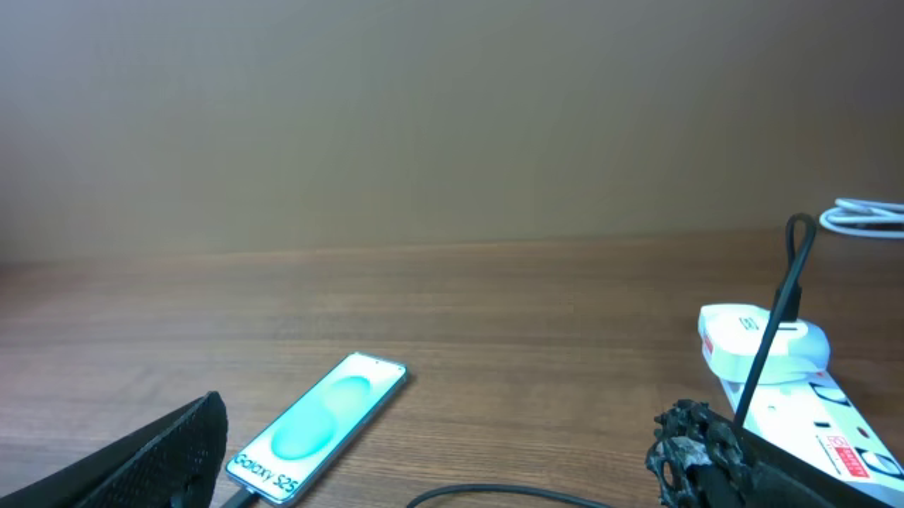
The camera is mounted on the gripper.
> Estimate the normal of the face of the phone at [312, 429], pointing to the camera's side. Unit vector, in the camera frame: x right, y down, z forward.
x=-0.15, y=-0.90, z=-0.40
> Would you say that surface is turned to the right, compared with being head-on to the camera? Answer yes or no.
no
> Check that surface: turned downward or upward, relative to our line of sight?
up
